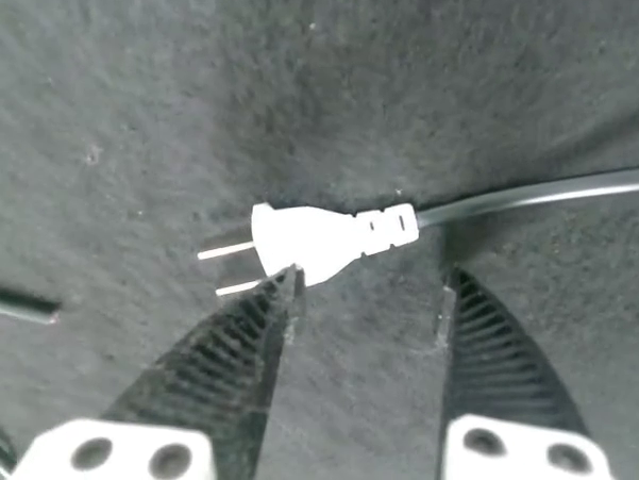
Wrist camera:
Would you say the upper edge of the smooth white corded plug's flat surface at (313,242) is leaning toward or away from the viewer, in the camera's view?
toward
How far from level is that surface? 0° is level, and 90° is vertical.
0 degrees
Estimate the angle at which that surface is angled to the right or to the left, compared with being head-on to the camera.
4 degrees left
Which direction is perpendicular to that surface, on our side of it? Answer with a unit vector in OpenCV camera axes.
(-0.05, 0.55, -0.83)
